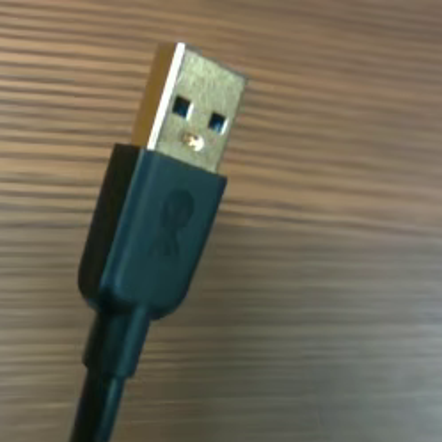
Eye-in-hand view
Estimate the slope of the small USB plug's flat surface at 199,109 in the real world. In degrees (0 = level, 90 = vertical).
18 degrees
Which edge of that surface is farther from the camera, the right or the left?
The right edge
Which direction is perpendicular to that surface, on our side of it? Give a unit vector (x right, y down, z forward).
x=0.44, y=0.13, z=-0.89
